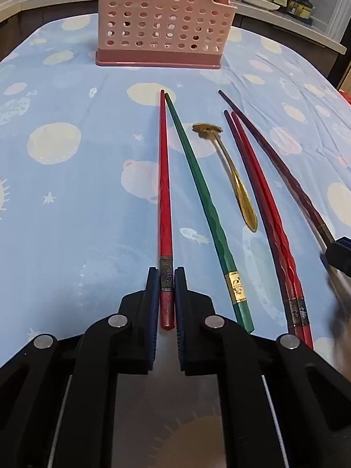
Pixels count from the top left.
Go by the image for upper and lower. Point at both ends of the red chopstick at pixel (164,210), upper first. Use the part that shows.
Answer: (162,90) and (168,330)
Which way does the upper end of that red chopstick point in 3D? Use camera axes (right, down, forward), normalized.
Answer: x=-0.04, y=-0.85, z=0.52
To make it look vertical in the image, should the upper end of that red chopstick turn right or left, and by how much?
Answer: Turn it right by 1 degree.
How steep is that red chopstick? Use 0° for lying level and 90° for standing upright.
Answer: 5 degrees.
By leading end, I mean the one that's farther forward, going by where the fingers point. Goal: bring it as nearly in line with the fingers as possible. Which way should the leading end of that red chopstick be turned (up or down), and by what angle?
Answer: Turn it down by 37 degrees.
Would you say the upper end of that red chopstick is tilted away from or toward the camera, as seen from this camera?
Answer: Away.
